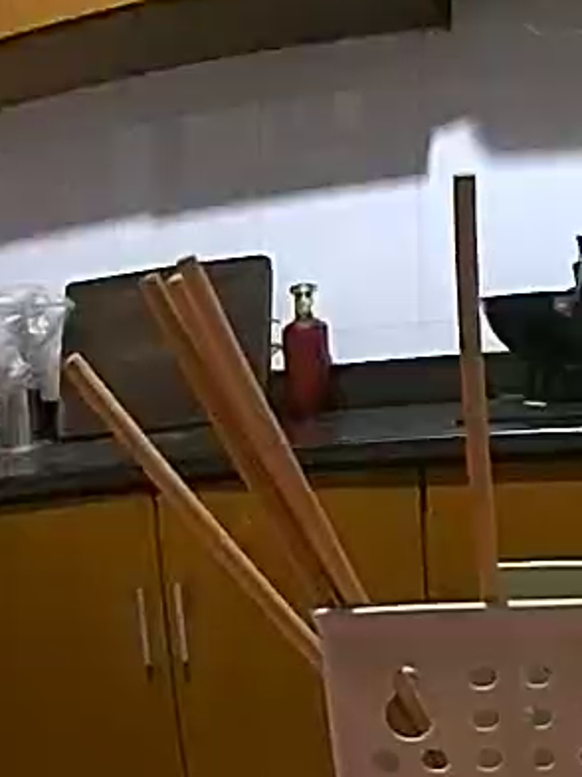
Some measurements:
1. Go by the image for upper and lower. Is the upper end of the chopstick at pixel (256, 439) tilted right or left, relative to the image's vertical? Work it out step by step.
Ends: upper (162, 268); lower (355, 609)
Result: left
